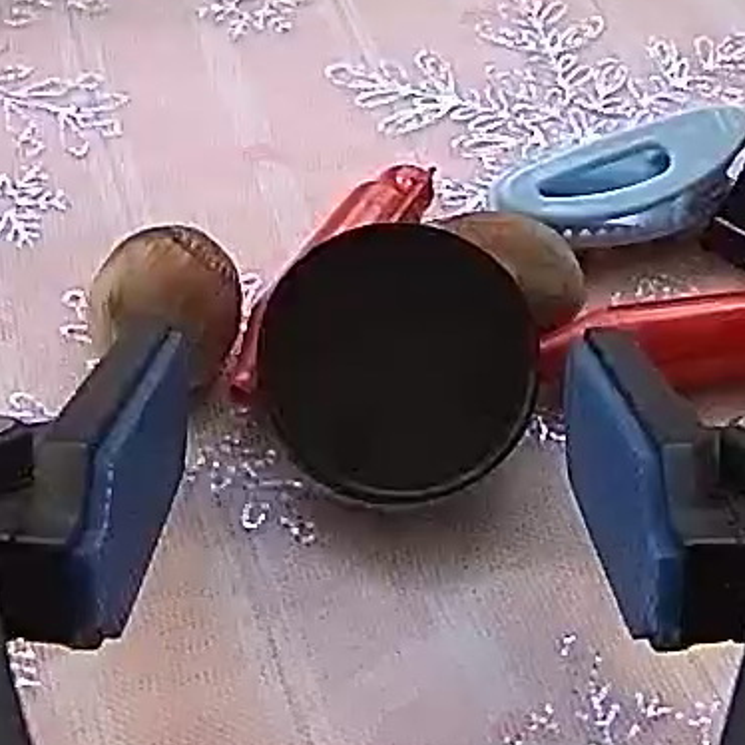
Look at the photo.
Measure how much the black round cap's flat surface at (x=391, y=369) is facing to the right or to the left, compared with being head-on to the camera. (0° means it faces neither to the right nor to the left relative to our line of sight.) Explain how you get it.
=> Normal (right, down, forward): [0.05, -0.07, -1.00]
Result: To the right by 4°
